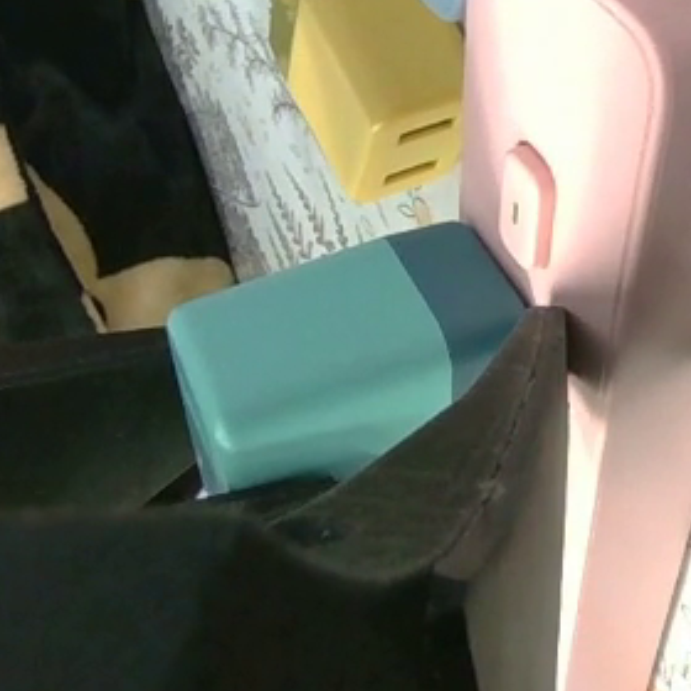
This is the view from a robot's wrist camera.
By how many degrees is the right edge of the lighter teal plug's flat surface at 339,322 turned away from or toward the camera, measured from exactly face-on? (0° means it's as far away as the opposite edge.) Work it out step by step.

Normal (right, down, forward): (-0.11, -0.64, -0.76)
Result: Toward the camera by 8°.

